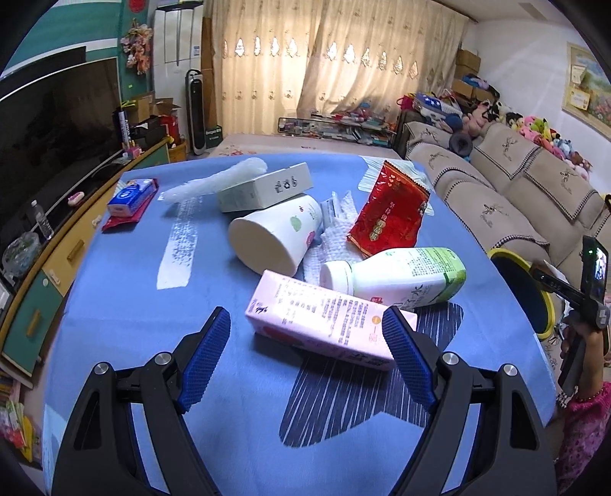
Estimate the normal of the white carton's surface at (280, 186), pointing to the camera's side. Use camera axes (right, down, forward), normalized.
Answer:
[0.60, 0.07, -0.80]
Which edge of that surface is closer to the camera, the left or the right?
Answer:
Left.
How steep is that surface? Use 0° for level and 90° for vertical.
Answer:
57°.
